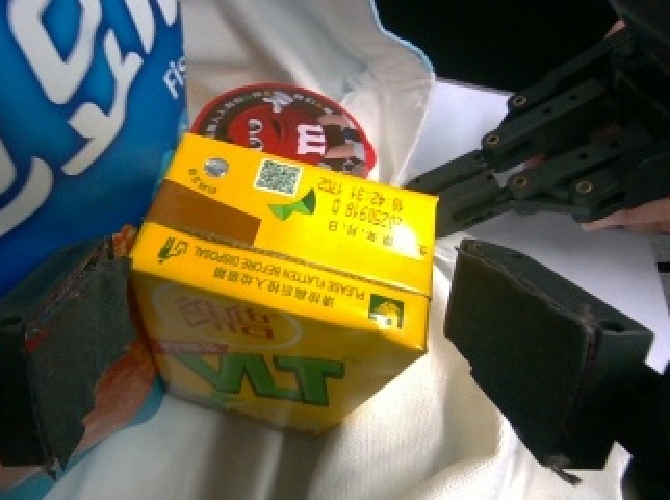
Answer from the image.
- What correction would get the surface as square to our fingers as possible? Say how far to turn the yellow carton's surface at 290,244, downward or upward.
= turn it downward by 44°
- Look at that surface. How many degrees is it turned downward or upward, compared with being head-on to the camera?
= upward by 27°
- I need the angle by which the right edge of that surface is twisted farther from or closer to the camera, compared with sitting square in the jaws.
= farther from the camera by 3°
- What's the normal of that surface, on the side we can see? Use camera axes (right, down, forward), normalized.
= x=0.22, y=-0.44, z=-0.87
